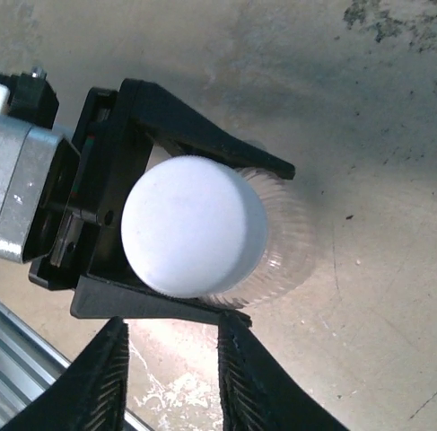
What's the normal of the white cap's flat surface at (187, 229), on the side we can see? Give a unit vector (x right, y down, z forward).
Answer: [-0.20, -0.11, -0.97]
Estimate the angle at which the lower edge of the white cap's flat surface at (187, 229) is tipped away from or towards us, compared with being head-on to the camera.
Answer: towards by 4 degrees
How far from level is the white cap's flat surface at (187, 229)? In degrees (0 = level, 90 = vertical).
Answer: 5 degrees
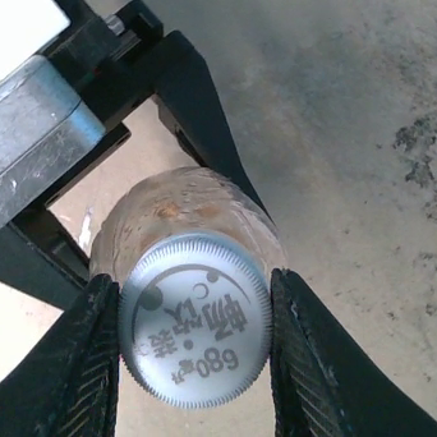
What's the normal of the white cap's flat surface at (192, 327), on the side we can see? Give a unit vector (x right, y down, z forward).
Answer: [0.07, 0.10, -0.99]
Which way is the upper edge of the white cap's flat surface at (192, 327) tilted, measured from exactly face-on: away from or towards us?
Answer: towards
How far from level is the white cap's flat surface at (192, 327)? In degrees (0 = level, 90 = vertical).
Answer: 7 degrees
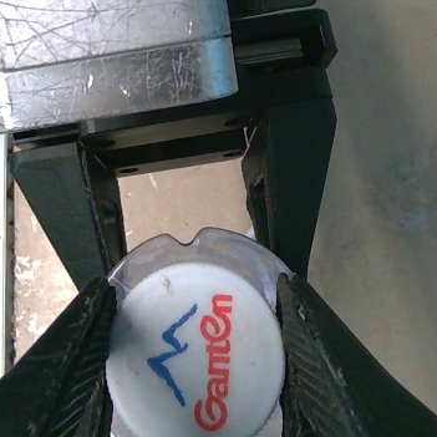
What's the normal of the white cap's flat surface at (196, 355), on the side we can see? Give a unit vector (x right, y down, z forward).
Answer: [0.01, -0.11, -0.99]
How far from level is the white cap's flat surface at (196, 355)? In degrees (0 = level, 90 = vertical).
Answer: 8 degrees
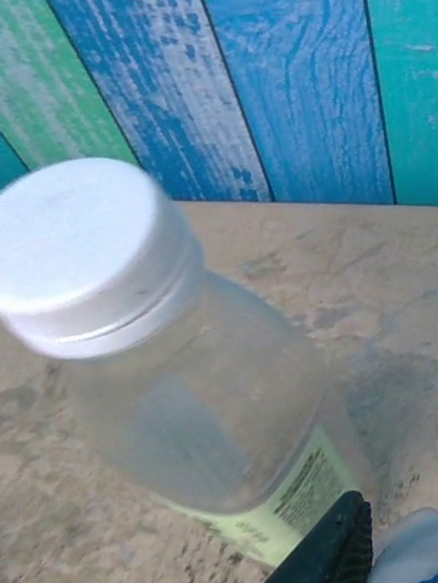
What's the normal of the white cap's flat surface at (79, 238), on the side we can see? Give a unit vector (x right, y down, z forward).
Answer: [-0.35, -0.53, -0.77]
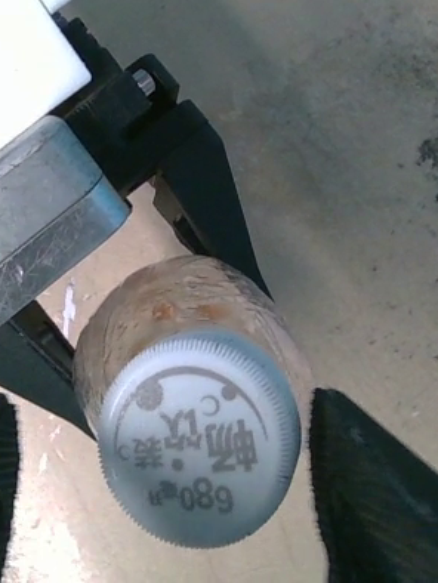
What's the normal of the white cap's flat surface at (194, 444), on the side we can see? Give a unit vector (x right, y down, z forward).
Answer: [0.00, 0.10, -0.99]
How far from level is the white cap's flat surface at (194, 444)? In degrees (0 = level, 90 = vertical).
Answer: 9 degrees
